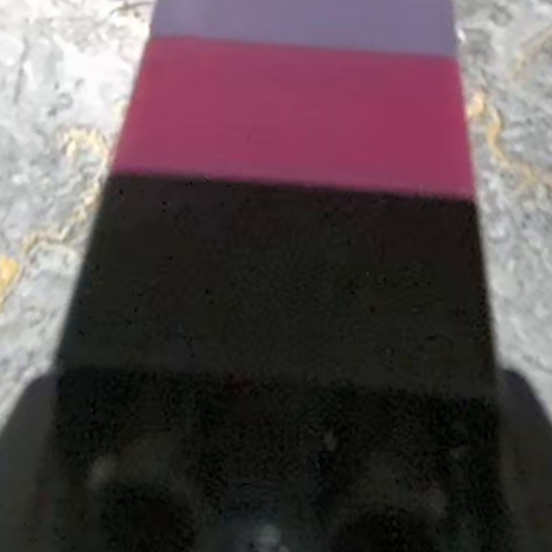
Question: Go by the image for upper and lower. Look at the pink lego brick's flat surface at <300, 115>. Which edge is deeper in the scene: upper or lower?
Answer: the upper edge

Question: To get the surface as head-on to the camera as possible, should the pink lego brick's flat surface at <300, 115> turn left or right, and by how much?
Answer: turn it left by 3°

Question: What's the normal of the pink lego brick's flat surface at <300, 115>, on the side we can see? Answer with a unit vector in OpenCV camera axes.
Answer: x=0.02, y=-0.63, z=-0.78

